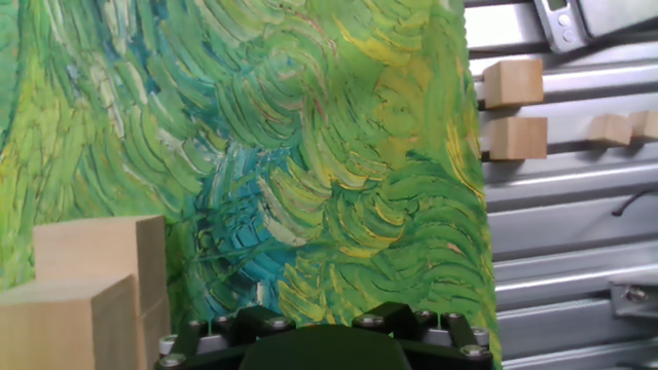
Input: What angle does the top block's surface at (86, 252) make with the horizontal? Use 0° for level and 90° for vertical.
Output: 5 degrees
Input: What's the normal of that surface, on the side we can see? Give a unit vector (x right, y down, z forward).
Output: x=0.08, y=-0.07, z=-0.99
